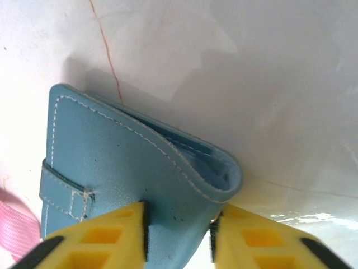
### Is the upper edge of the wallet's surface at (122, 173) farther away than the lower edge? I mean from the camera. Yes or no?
No

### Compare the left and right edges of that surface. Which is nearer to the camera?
The right edge

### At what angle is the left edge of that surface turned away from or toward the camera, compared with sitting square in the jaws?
Away from the camera by 21°

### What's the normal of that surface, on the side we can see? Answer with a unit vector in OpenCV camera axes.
(-0.36, 0.34, -0.87)

